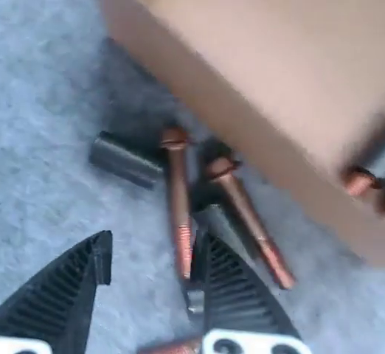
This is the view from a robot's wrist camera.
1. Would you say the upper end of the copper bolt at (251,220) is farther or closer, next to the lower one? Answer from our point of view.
closer
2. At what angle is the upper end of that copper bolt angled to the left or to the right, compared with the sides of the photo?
30 degrees left
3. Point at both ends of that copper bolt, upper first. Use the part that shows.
(216,159) and (291,287)
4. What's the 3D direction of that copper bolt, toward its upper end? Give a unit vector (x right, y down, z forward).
(-0.50, -0.86, -0.08)
